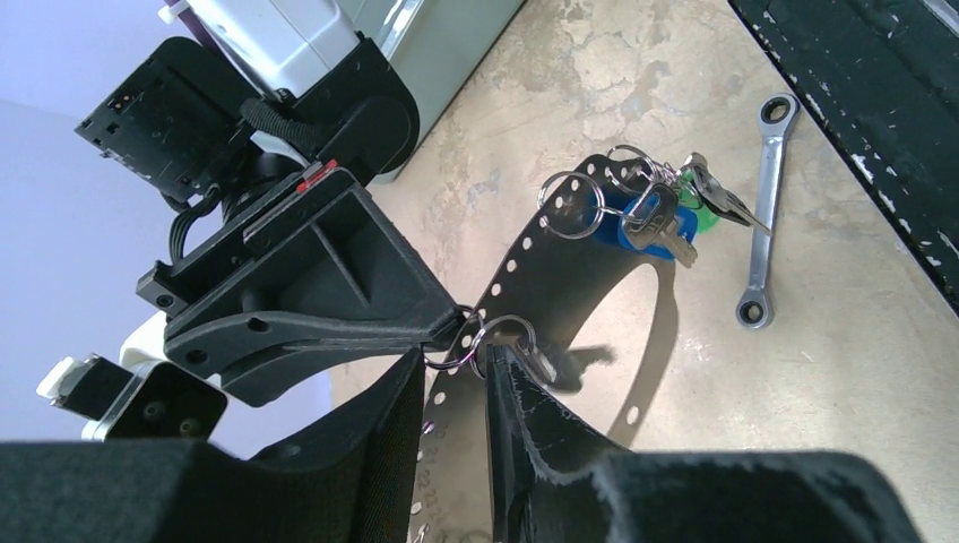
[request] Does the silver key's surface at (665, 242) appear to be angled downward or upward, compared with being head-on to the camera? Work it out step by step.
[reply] Normal (right, down, forward): (0.37, 0.48, -0.80)
Result: down
